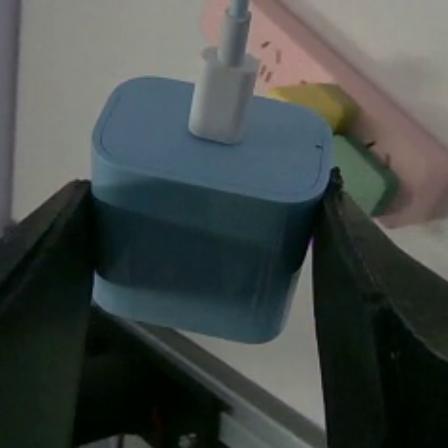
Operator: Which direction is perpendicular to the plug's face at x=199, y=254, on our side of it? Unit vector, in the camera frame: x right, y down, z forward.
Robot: x=-0.18, y=0.68, z=-0.72
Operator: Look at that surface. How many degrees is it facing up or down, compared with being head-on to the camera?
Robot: 46° down
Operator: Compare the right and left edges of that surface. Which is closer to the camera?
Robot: right
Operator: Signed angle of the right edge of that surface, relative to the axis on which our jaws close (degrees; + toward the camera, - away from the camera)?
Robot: 9
